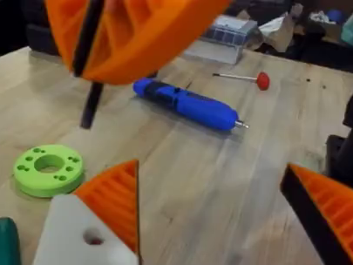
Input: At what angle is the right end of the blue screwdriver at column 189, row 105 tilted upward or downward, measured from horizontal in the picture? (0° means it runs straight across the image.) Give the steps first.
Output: Ends: right column 247, row 128; left column 134, row 82
Result: 22° down.
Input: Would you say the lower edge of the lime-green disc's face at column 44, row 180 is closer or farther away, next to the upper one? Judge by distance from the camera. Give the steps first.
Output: Normal (right, down, forward): (0.14, -0.83, -0.54)
Result: Closer.
